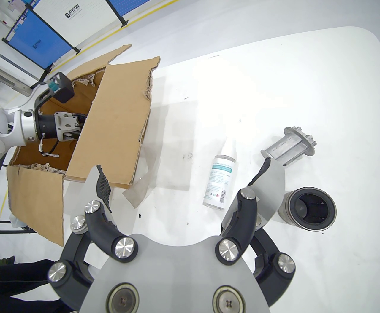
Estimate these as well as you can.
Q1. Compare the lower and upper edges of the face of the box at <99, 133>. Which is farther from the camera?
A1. The upper edge

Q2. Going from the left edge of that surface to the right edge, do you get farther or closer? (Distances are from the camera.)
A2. Closer

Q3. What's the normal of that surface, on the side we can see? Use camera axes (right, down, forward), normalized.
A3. (-0.25, -0.29, -0.92)

